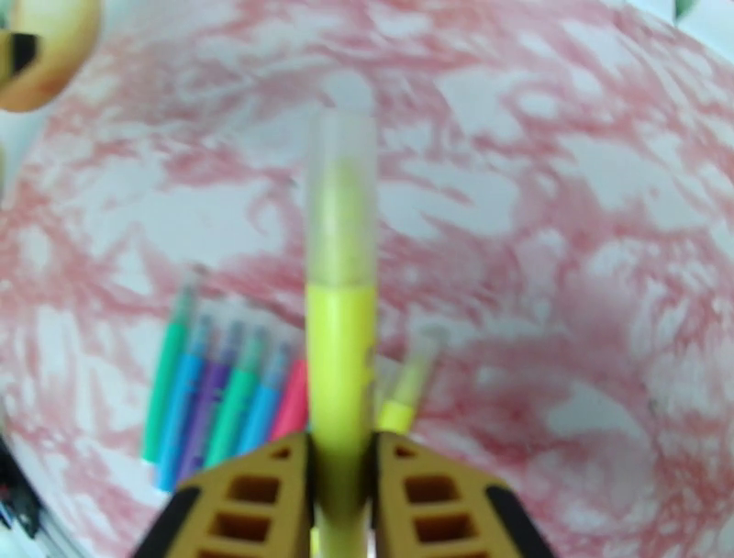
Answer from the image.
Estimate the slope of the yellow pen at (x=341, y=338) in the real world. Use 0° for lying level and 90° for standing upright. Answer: 21°.
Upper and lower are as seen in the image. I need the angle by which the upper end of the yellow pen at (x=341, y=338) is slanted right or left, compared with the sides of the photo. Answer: 0°.
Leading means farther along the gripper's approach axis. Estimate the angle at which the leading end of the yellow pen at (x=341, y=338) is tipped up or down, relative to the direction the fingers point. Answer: Up by 66°.
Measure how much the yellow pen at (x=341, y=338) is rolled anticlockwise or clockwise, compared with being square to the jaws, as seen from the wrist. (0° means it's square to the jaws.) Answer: Clockwise by 1°.
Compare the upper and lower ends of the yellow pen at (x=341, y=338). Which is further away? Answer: Lower.
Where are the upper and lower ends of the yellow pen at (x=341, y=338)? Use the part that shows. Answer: (x=343, y=110) and (x=340, y=557)
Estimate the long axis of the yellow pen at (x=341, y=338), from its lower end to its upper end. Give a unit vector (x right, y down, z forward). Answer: (0.01, -1.00, -0.09)
